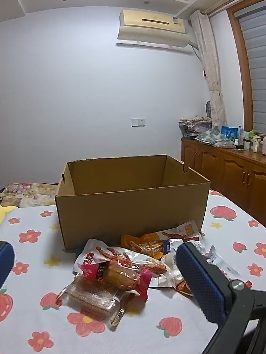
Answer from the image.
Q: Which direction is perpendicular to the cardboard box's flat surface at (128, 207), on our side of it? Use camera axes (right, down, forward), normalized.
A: x=0.23, y=0.36, z=-0.90
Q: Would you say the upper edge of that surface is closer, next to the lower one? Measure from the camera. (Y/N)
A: Y
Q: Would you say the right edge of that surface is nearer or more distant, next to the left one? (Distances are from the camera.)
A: more distant
